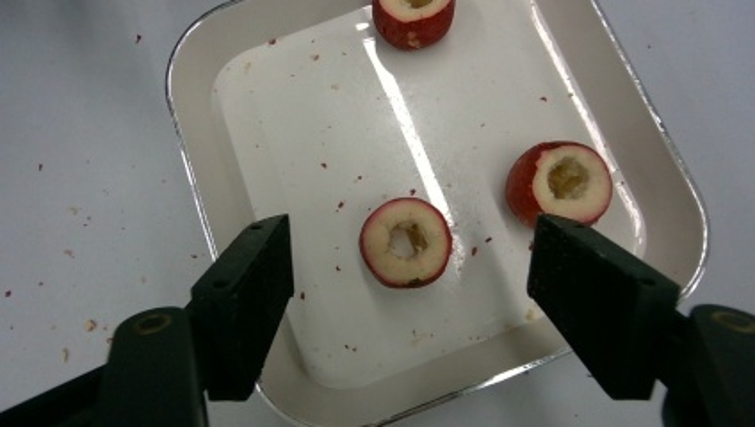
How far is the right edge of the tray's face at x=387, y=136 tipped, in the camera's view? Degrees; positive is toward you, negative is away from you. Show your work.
Normal (right, down, forward): [-0.04, -0.16, -0.99]
Result: 1
